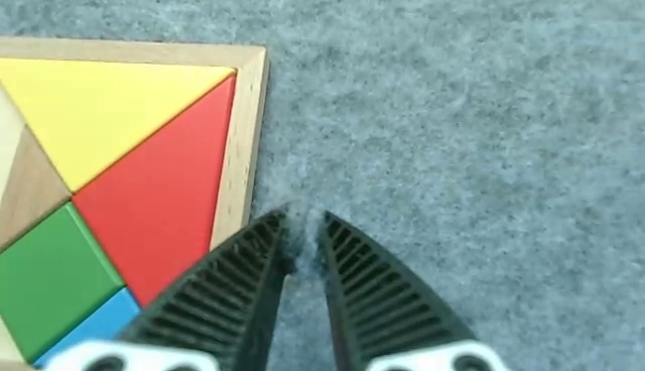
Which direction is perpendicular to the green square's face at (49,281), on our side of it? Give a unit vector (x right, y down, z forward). (-0.07, -0.21, -0.98)
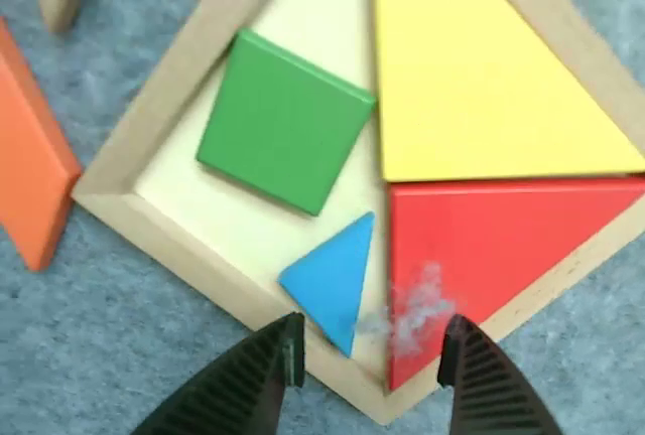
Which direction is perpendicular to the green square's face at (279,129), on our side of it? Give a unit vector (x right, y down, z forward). (-0.07, 0.36, -0.93)
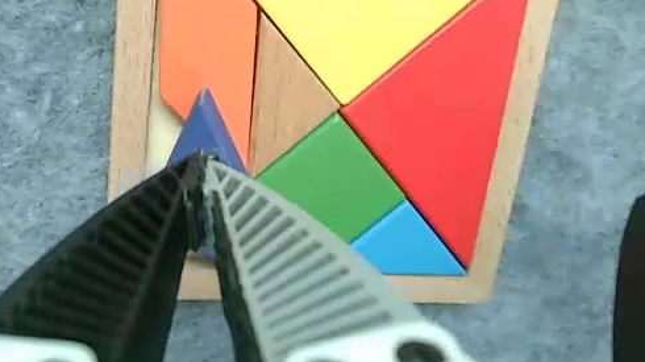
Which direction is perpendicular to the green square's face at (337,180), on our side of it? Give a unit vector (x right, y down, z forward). (0.26, 0.39, -0.88)
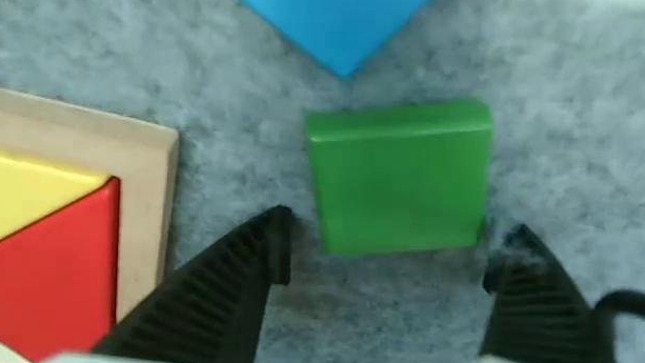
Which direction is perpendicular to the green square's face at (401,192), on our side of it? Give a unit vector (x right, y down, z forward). (-0.04, 0.65, -0.76)
